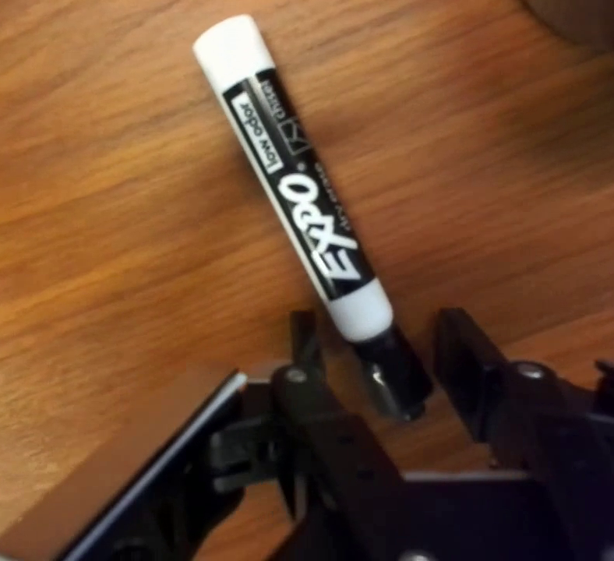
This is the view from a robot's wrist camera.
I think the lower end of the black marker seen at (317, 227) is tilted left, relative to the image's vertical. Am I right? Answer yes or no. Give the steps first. Ends: lower (417, 418); upper (213, 26)
Result: no
